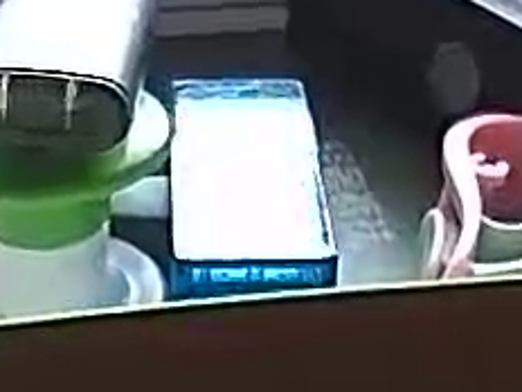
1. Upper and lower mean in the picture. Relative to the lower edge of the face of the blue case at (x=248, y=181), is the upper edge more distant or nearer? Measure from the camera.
more distant
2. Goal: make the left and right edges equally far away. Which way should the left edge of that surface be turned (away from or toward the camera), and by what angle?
turn it away from the camera by 6 degrees
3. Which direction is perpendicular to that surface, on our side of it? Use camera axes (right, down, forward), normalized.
x=0.06, y=-0.83, z=-0.55
